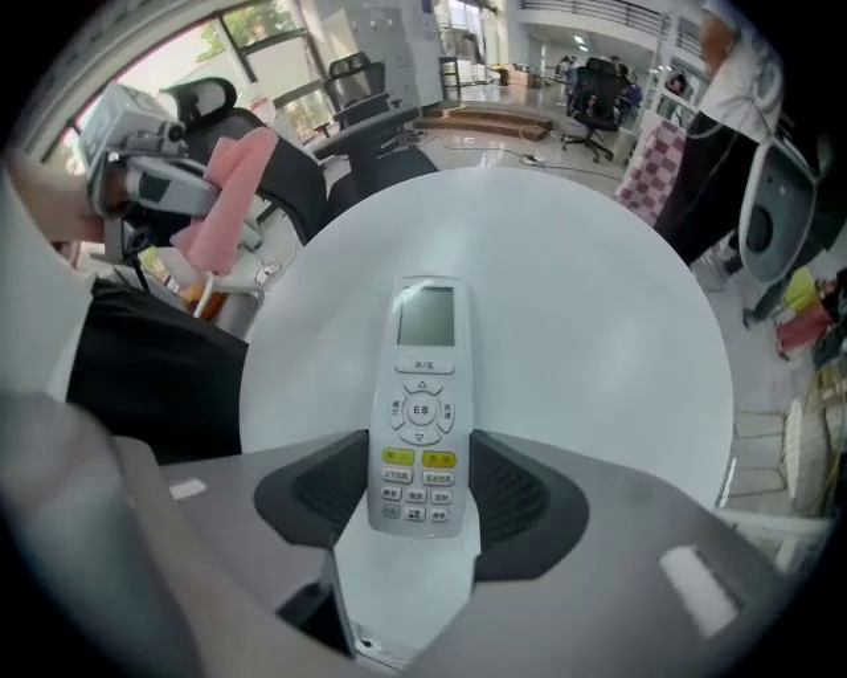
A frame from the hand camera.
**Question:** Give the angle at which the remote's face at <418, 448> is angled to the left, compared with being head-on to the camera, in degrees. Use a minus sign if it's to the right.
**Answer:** 5

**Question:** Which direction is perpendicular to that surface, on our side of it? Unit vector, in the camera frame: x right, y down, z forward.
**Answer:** [-0.07, -0.42, -0.91]

